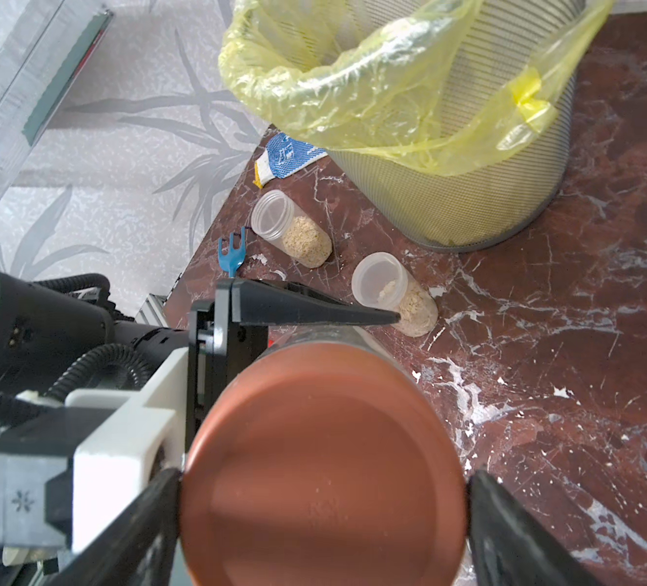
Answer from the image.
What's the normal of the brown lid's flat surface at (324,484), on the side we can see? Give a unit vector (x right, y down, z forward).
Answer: (-0.02, 0.06, -1.00)
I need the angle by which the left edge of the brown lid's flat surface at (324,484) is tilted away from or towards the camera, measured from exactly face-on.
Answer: Away by 1°
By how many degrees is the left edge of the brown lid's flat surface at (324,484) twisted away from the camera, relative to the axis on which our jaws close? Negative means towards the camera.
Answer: 1
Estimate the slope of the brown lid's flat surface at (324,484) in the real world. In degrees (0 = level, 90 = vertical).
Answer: 41°
